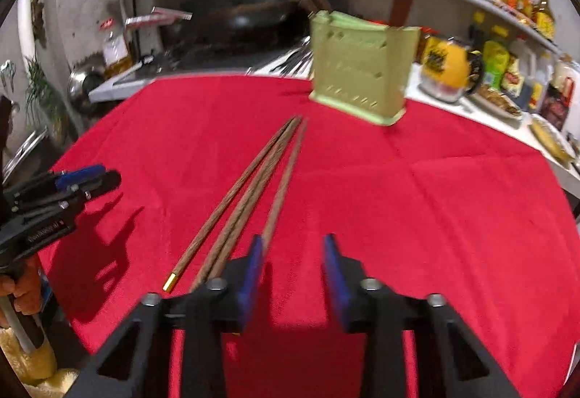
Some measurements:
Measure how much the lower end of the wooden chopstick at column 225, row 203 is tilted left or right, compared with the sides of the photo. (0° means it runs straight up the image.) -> 36 degrees left
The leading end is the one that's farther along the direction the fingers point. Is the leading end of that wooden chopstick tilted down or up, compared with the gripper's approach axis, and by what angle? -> 33 degrees up
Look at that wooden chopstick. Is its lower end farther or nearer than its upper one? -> Nearer
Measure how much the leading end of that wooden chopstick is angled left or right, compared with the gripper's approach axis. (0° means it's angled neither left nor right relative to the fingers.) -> 26 degrees right
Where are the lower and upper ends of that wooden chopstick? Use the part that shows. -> column 165, row 291 and column 291, row 118
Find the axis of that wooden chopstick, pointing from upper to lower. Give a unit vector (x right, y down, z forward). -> (-0.39, 0.72, -0.58)
